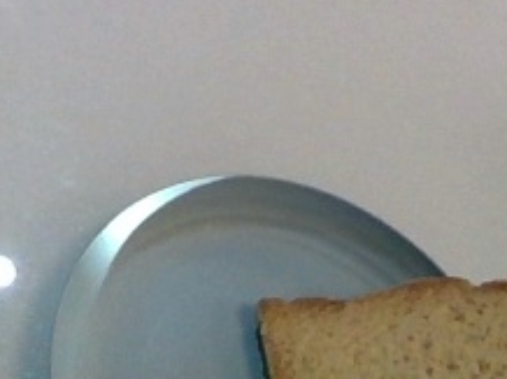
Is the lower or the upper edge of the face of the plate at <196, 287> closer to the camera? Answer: The lower edge.
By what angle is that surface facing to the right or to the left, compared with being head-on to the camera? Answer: 7° to the right.
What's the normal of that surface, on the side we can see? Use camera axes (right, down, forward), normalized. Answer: [0.14, -0.65, -0.75]
